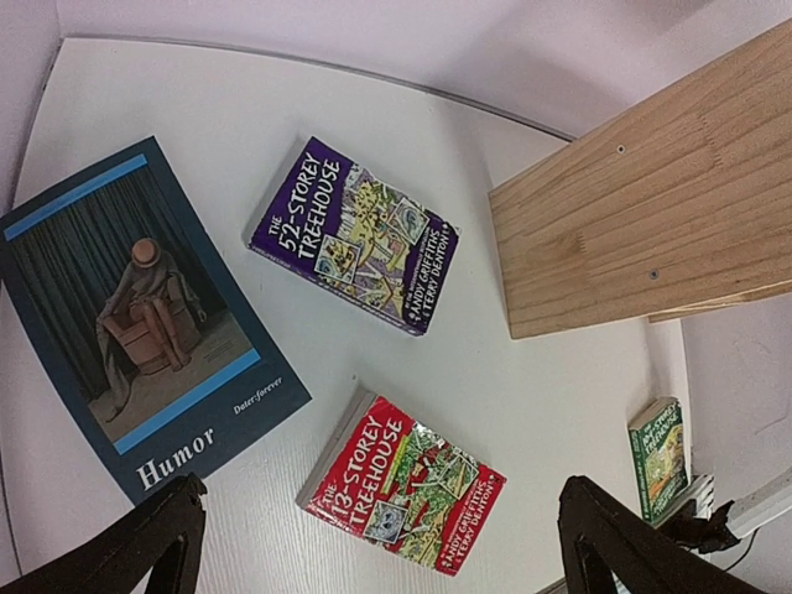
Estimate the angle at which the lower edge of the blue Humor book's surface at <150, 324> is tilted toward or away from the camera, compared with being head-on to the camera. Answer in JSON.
{"direction": "toward", "degrees": 7}

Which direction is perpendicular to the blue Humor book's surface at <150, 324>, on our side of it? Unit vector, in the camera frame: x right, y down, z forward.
x=0.47, y=-0.19, z=-0.86

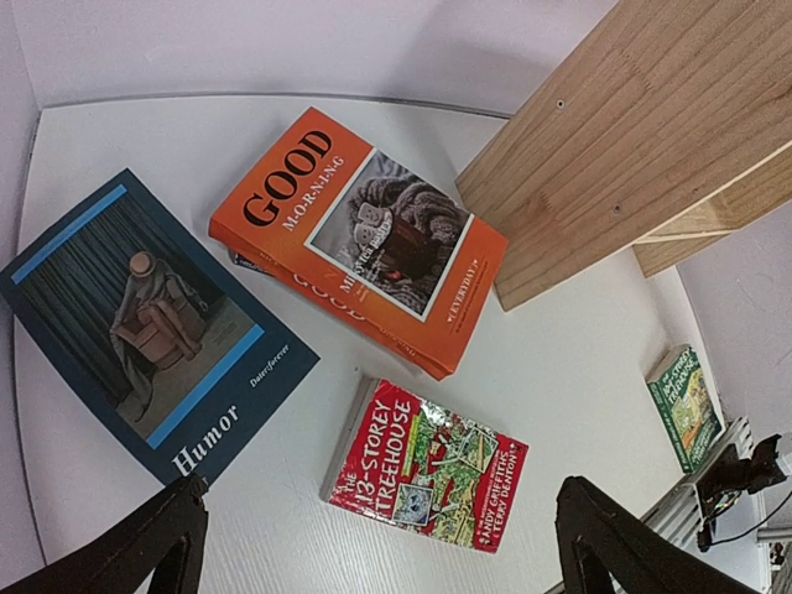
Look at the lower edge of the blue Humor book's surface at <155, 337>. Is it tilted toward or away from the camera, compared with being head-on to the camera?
Toward.

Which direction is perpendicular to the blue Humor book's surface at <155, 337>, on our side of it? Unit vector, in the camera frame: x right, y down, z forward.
x=0.40, y=-0.34, z=-0.85

